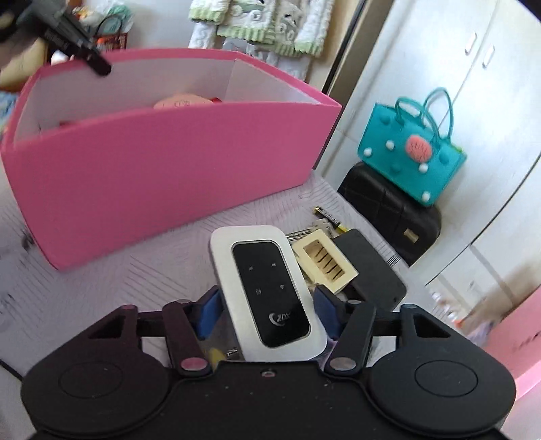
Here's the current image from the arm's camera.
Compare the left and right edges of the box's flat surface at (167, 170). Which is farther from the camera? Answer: right
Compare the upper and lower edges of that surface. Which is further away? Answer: lower
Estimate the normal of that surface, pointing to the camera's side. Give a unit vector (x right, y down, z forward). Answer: (0.61, 0.69, -0.39)
